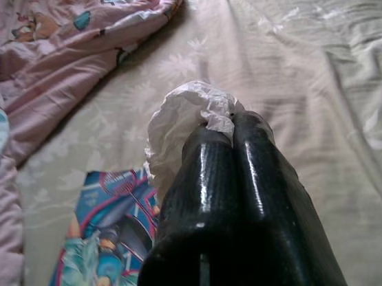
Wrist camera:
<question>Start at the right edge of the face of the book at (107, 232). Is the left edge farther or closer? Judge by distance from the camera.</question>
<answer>farther</answer>
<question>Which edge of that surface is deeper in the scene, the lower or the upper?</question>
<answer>upper</answer>
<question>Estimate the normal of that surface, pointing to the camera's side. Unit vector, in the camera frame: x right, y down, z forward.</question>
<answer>[-0.20, -0.69, -0.70]</answer>
